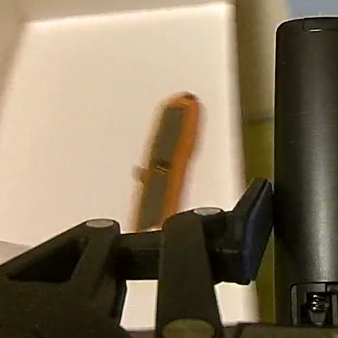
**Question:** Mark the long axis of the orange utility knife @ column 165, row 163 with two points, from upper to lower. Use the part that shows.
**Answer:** column 187, row 91 and column 145, row 235

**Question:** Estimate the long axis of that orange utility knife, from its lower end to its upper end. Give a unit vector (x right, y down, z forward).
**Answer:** (0.26, -0.86, 0.43)

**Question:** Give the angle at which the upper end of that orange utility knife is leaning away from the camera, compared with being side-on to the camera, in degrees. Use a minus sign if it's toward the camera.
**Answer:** 27

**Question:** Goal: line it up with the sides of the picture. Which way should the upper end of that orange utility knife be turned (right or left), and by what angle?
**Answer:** Turn it 16 degrees left.

